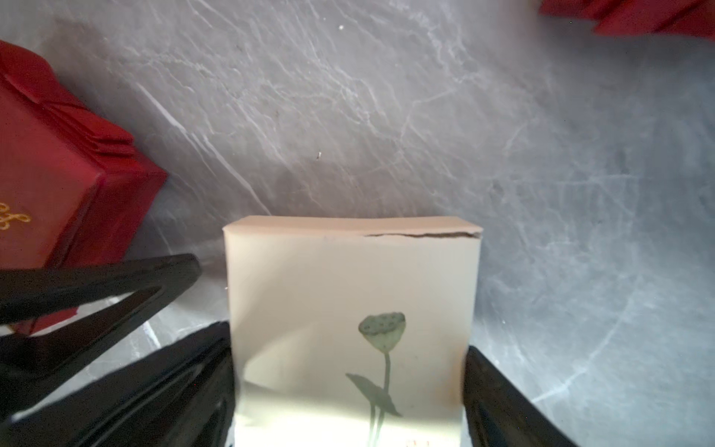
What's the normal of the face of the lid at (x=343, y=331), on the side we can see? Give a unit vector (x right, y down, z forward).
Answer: [0.03, 0.14, -0.99]
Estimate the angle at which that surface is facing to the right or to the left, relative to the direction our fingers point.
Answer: 0 deg
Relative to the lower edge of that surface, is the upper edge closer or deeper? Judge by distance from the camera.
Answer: Closer
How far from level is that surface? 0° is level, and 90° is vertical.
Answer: 6 deg
